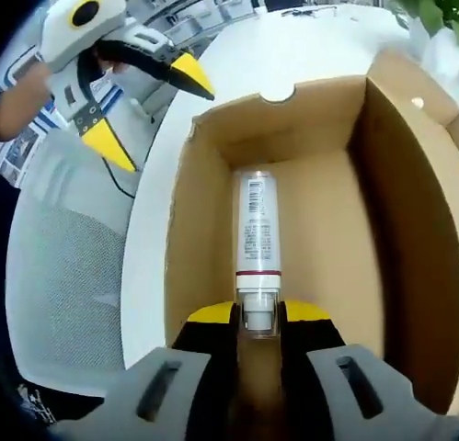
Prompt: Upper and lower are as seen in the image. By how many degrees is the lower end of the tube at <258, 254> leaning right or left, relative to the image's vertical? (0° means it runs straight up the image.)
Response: Right by 1 deg

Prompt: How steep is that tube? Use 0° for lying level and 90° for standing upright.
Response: 1 deg

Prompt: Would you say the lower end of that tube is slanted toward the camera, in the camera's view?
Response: Yep

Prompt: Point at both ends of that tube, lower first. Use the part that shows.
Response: <258, 337> and <257, 171>

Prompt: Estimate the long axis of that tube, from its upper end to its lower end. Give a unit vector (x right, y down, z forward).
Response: (-0.04, 0.93, -0.36)

